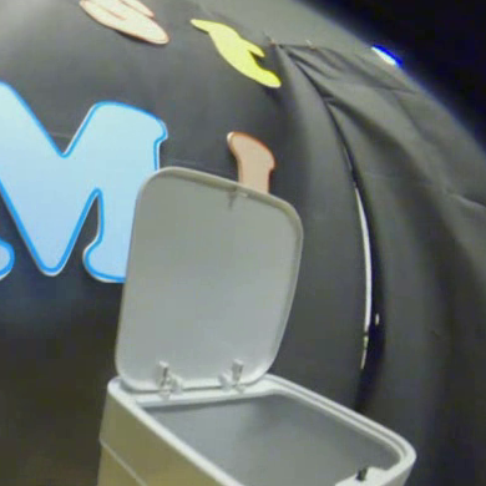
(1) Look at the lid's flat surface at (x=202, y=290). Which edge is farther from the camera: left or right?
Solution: right
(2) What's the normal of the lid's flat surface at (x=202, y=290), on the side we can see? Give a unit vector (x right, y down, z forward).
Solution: [0.73, 0.04, -0.68]
